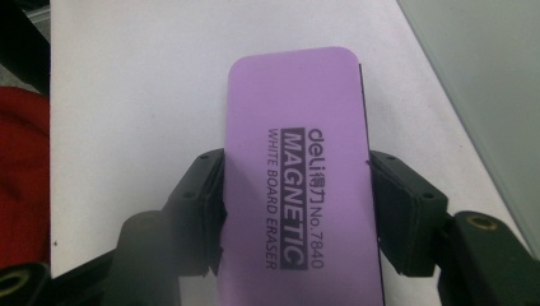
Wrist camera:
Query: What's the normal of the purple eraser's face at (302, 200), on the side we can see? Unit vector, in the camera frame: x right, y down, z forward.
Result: [-0.16, -0.24, -0.96]
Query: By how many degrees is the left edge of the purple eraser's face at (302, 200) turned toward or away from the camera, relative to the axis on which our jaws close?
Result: 10° away from the camera
